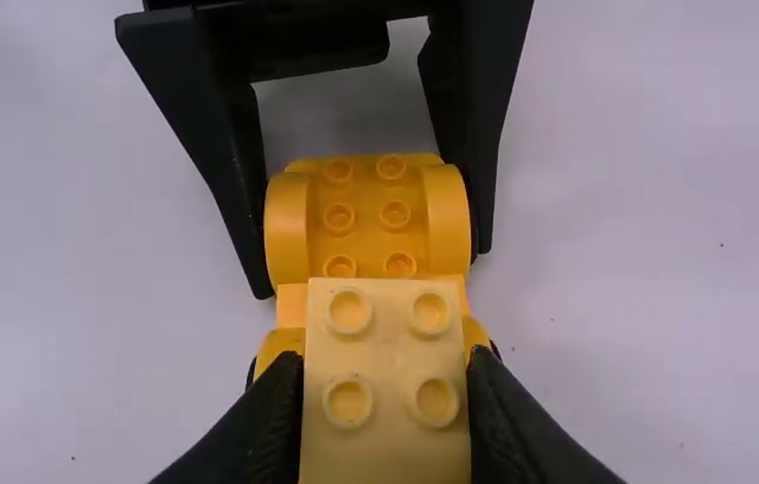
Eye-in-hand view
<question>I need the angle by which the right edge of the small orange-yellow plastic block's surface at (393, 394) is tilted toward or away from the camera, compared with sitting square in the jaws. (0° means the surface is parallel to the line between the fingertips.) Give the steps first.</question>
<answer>Normal (right, down, forward): x=0.06, y=-0.37, z=-0.93
Line between the fingertips: x=1.00, y=-0.01, z=-0.01
Result: Away by 4°.</answer>
